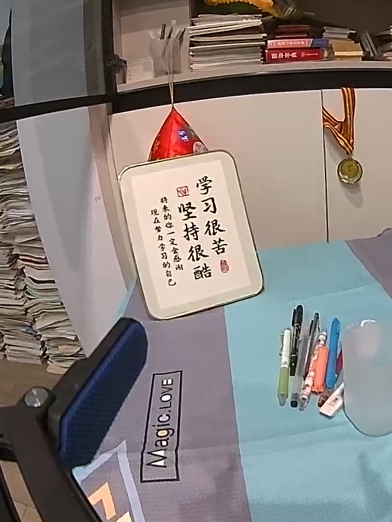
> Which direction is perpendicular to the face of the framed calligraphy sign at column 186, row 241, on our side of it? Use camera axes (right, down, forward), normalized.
x=0.11, y=-0.02, z=-0.99
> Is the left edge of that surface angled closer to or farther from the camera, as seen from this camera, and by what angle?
5° closer to the camera
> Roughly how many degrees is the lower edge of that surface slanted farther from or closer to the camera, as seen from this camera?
4° closer to the camera
